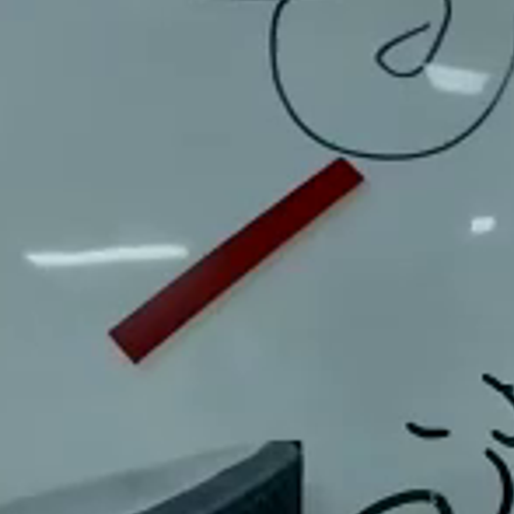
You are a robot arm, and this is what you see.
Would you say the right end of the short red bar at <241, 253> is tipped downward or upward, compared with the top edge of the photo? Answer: Up
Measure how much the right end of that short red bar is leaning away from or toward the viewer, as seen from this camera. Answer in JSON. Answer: {"direction": "away", "degrees": 16}
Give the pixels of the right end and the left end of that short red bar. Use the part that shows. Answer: <356, 166> and <122, 348>
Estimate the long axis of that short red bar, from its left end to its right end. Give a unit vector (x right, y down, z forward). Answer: (0.75, -0.60, 0.28)
